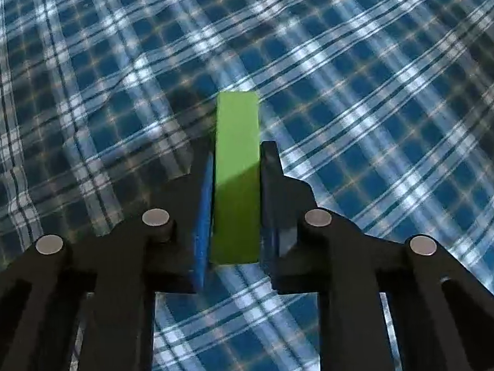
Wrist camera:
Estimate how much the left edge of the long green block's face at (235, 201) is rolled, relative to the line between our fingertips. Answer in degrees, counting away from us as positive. 3
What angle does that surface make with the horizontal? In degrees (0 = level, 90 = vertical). 7°.
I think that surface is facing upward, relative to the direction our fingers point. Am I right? Yes.
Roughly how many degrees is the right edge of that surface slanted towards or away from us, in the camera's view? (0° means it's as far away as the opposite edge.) Towards by 2°.
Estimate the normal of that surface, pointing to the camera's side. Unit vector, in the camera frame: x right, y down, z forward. [-0.01, -0.12, -0.99]
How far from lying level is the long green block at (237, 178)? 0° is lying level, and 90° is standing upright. 6°.
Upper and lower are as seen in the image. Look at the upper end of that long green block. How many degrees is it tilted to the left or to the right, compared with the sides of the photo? Right by 2°.
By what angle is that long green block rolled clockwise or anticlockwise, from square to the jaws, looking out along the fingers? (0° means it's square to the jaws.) Clockwise by 3°.
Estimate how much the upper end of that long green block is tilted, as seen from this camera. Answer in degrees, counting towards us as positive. -10
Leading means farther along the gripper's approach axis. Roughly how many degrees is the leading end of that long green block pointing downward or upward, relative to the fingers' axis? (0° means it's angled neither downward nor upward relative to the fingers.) Up by 46°.
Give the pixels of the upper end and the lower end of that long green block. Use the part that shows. (239, 91) and (234, 264)
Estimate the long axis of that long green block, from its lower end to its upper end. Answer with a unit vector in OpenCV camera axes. [0.02, -0.99, 0.14]
